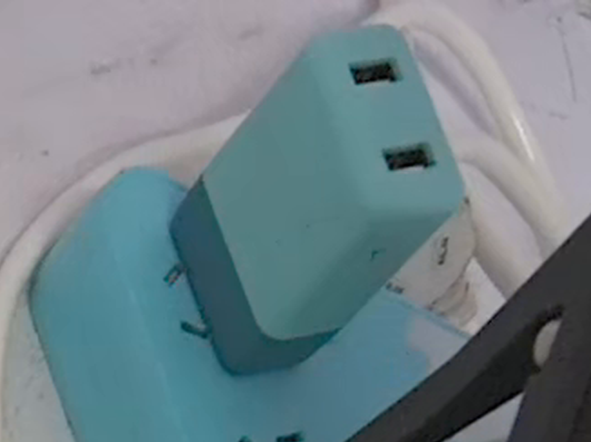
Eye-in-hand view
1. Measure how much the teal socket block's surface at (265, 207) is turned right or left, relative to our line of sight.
Left by 43 degrees
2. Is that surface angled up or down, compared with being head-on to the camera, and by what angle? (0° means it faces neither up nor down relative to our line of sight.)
Down by 4 degrees
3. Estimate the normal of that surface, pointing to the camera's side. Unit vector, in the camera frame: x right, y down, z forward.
[-0.67, 0.06, -0.74]
